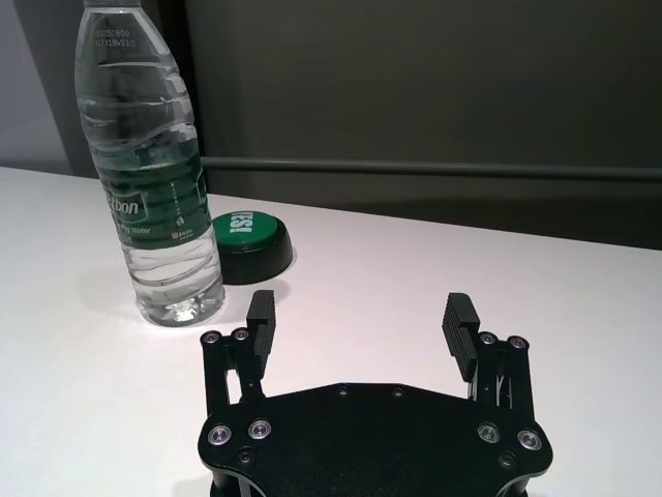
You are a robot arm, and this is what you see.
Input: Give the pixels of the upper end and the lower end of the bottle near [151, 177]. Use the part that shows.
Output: [107, 0] and [188, 324]
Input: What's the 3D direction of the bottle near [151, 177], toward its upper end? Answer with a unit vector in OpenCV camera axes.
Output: [-0.03, -0.87, -0.48]
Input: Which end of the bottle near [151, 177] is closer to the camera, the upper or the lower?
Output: The upper end
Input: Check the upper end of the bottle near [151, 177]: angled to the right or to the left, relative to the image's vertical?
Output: To the left
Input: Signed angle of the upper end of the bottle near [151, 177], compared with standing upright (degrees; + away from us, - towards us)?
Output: 2
